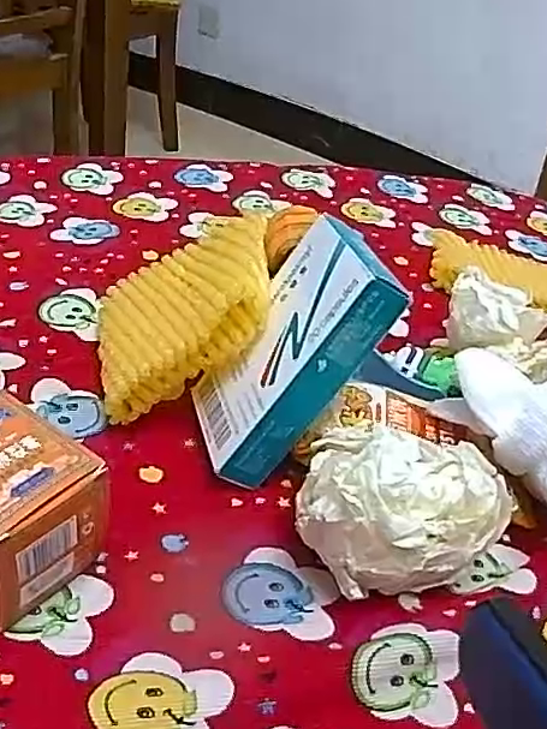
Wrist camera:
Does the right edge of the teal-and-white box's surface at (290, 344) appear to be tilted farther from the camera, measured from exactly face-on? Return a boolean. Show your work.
Normal (right, down, forward): [-0.76, -0.35, -0.54]
Result: false
